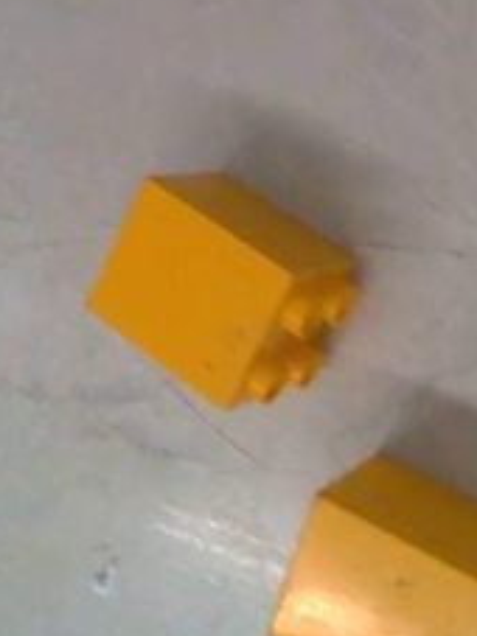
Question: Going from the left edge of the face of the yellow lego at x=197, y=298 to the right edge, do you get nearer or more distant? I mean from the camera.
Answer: Nearer.

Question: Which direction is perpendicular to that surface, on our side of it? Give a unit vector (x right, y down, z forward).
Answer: x=-0.48, y=0.12, z=-0.87

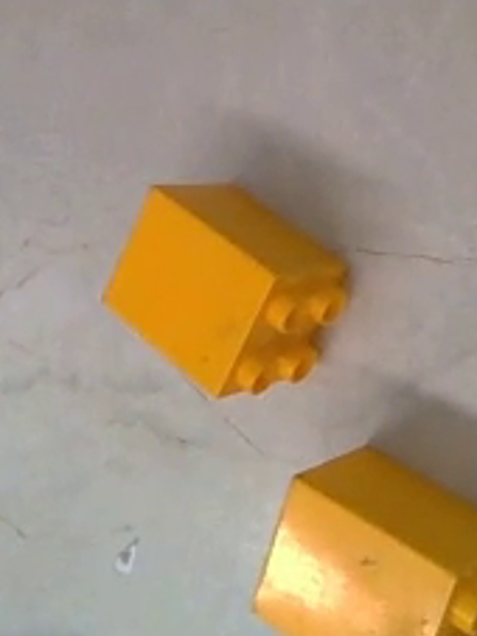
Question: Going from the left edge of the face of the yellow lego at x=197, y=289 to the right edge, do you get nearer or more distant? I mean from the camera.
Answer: Nearer.

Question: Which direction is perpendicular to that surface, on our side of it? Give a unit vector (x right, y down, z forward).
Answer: x=-0.57, y=0.10, z=-0.82

